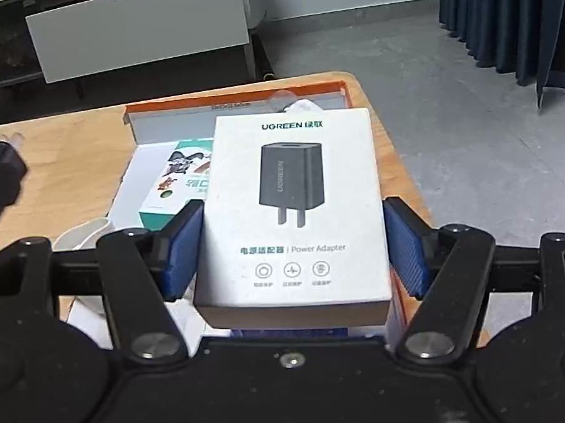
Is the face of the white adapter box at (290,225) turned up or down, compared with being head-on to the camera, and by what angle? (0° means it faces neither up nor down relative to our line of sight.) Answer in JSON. {"direction": "up", "degrees": 31}
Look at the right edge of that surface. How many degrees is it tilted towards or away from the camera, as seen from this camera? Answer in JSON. {"direction": "towards", "degrees": 5}
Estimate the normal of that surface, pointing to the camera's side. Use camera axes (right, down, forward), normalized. [-0.09, -0.54, -0.84]
